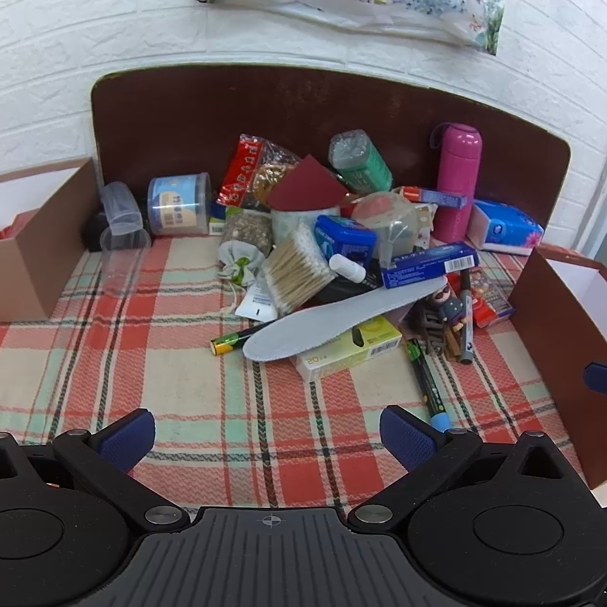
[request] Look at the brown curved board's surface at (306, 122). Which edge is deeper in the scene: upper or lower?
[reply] lower
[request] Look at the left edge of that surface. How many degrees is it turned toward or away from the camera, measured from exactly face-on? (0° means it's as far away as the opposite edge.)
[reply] toward by 8 degrees
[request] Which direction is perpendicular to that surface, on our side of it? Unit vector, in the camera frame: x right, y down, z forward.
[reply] x=0.12, y=0.62, z=-0.77
